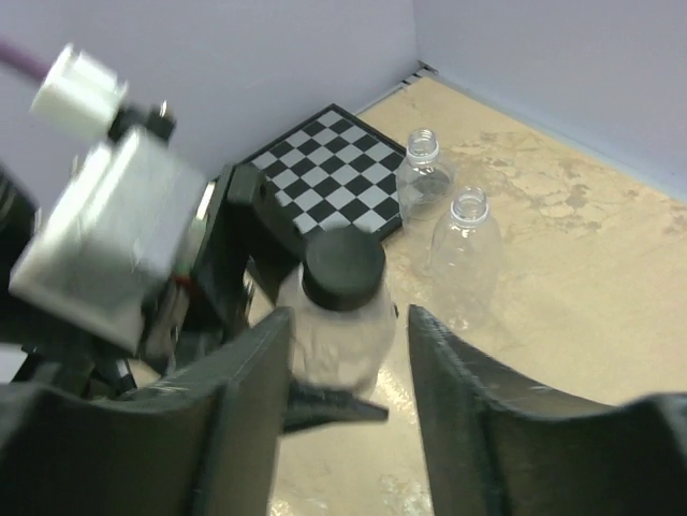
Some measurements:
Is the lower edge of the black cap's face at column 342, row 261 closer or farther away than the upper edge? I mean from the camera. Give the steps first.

Normal (right, down, forward): (-0.03, -0.54, -0.84)
Result: Closer

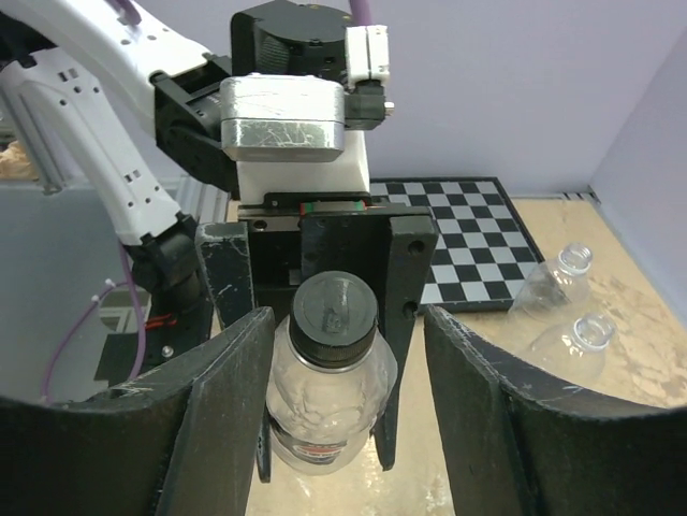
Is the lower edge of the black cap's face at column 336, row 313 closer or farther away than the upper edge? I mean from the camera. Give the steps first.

Normal (right, down, forward): (0.07, -0.60, -0.80)
Result: Closer

